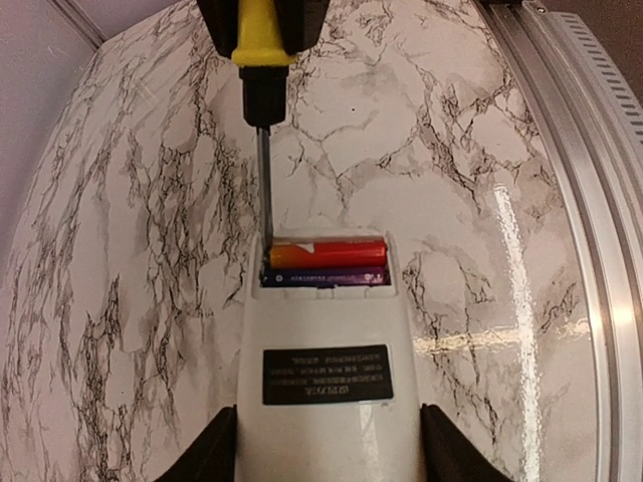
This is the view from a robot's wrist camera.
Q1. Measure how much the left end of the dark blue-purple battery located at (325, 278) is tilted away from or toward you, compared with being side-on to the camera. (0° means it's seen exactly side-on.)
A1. Toward me by 2 degrees

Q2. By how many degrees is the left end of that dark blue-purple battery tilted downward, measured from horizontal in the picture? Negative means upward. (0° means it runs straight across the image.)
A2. 1

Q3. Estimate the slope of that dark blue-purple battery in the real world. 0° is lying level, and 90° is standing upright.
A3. 17 degrees

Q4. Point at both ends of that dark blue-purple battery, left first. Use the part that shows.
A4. (262, 279) and (389, 276)

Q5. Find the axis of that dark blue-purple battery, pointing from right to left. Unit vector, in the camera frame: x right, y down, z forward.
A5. [-1.00, 0.02, -0.02]

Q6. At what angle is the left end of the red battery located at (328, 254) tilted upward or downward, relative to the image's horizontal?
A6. Downward by 3 degrees

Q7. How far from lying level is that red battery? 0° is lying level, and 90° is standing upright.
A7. 17 degrees

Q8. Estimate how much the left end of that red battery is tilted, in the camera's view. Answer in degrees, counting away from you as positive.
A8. -3

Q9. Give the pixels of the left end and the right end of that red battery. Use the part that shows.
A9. (270, 257) and (386, 252)

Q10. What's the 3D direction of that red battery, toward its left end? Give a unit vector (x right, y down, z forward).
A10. [-1.00, 0.04, -0.03]

